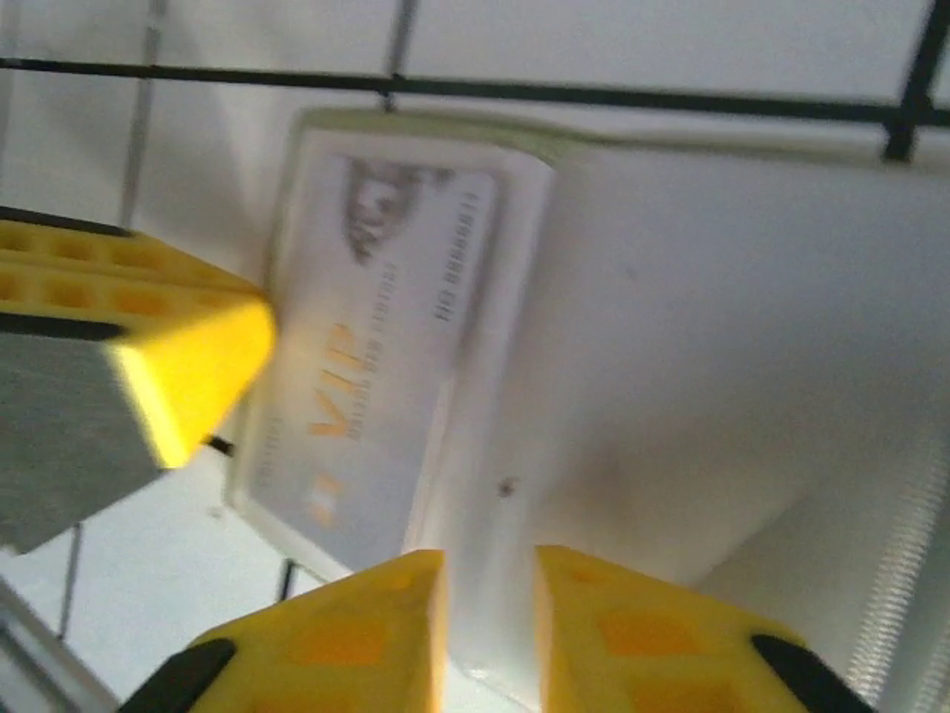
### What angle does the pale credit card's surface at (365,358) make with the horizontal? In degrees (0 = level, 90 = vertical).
5 degrees

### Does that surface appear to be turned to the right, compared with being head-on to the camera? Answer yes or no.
No

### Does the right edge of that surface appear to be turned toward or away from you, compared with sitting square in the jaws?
Toward me

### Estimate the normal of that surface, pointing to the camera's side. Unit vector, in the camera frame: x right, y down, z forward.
(-0.56, -0.05, -0.82)

